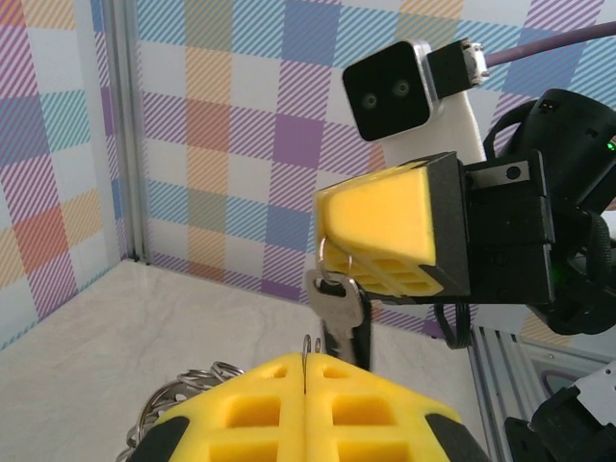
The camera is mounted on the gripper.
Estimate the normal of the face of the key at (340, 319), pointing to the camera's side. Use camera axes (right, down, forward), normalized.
[-0.44, 0.33, -0.84]
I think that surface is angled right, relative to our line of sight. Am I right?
No.
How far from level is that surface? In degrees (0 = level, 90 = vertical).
89 deg.
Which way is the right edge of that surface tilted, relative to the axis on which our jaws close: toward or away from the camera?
Toward the camera.
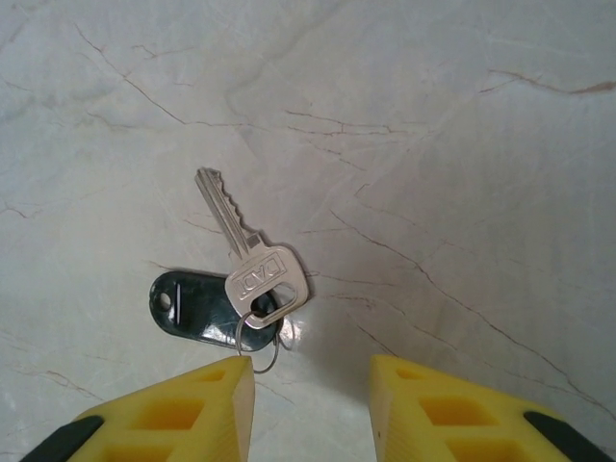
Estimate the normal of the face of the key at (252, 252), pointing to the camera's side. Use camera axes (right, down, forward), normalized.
[-0.34, 0.06, -0.94]
